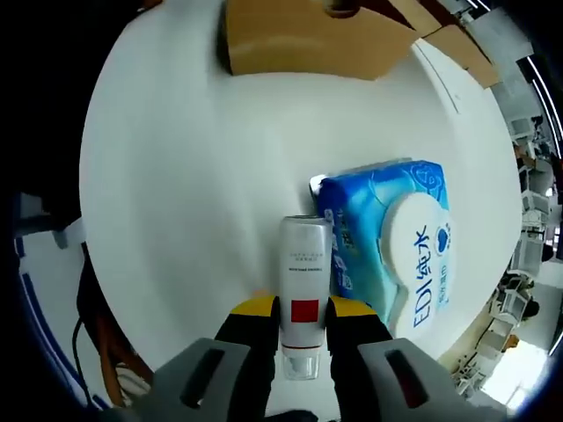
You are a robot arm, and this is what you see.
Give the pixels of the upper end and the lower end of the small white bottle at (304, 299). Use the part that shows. (307, 216) and (298, 379)
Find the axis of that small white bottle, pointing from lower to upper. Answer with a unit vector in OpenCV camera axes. [0.04, -1.00, 0.07]
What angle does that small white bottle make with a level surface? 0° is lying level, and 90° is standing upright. 4°
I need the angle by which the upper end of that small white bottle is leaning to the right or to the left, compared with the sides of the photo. 3° to the right
